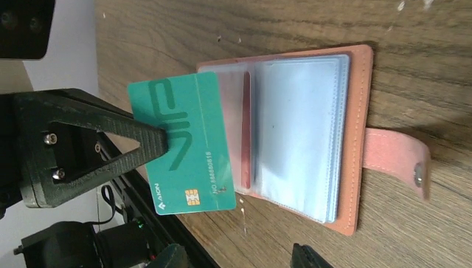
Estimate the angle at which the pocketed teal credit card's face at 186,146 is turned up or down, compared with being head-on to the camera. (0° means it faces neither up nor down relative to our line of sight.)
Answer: 14 degrees down
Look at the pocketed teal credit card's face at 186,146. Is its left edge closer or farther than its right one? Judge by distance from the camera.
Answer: farther
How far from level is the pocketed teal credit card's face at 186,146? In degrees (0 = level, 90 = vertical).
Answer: 42 degrees
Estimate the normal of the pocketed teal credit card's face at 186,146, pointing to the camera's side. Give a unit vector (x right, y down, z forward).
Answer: [-0.14, 0.19, -0.97]
